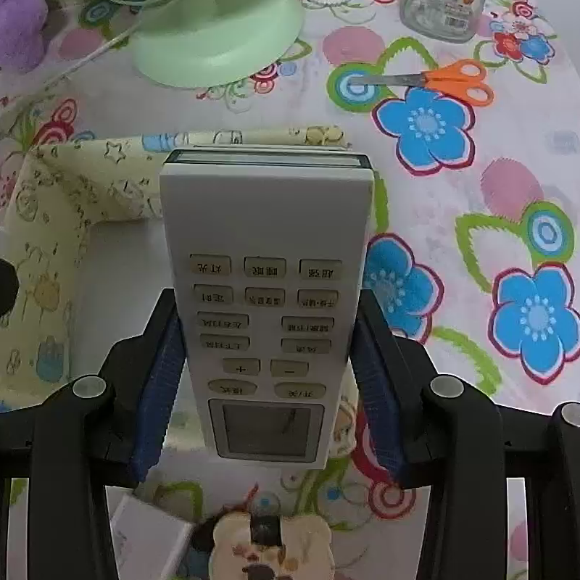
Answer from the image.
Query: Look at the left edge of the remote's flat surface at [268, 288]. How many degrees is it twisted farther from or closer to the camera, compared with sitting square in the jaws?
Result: Farther from the camera by 3°
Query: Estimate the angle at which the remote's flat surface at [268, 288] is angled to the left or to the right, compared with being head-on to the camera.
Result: To the left by 4°
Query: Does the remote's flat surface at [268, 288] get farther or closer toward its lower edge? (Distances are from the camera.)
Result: Farther
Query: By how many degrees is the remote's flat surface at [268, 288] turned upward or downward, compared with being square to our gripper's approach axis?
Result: Downward by 6°
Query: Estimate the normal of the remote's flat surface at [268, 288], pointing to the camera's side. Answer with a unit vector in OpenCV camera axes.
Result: x=-0.01, y=0.56, z=-0.83
